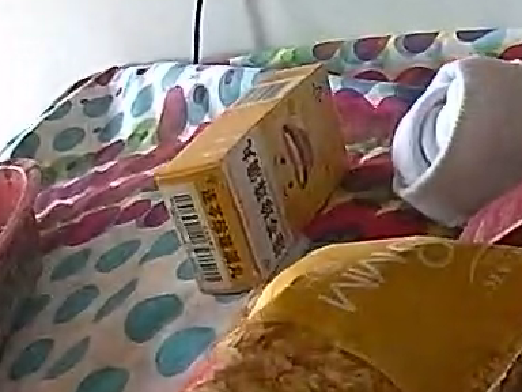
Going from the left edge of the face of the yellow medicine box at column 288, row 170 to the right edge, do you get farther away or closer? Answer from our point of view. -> farther away
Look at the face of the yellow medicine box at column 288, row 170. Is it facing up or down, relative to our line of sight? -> up
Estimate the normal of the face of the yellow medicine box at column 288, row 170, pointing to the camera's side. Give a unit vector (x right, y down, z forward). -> [0.83, -0.10, -0.55]
